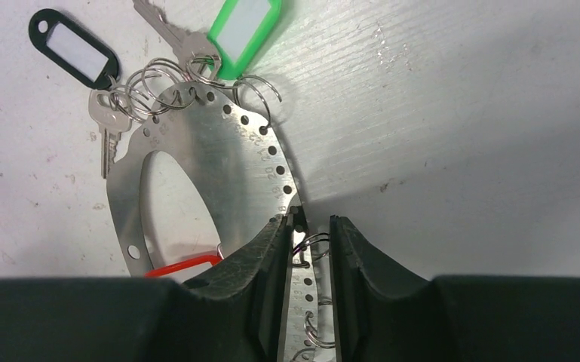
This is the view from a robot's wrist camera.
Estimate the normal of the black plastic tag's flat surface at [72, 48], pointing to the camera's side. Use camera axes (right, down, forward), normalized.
x=-0.31, y=0.29, z=-0.91
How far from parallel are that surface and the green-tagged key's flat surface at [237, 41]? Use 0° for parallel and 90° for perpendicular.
6 degrees
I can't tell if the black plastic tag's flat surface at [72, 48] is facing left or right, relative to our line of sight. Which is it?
left
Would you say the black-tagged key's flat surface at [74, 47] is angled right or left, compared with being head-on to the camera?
left
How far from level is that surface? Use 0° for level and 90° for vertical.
4 degrees
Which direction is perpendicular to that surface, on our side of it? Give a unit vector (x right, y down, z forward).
x=-0.32, y=0.29, z=-0.90
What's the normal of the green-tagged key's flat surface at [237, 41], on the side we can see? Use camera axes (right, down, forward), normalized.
x=-0.39, y=0.34, z=-0.85
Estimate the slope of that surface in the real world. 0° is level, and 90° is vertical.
2 degrees
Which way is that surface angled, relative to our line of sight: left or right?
left
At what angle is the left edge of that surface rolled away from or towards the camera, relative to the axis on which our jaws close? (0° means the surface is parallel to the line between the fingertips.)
away by 19 degrees
